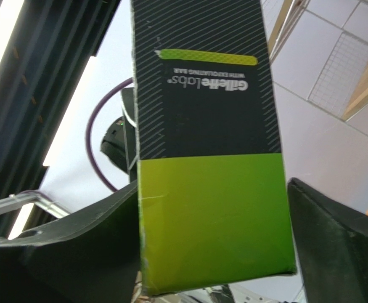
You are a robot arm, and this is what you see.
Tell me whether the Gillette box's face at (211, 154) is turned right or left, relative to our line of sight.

Right.

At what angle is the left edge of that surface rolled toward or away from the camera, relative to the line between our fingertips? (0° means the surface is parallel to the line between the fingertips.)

Toward the camera by 14 deg.

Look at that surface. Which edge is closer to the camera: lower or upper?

The lower edge.

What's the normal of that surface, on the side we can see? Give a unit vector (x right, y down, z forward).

[0.10, -0.20, -0.97]

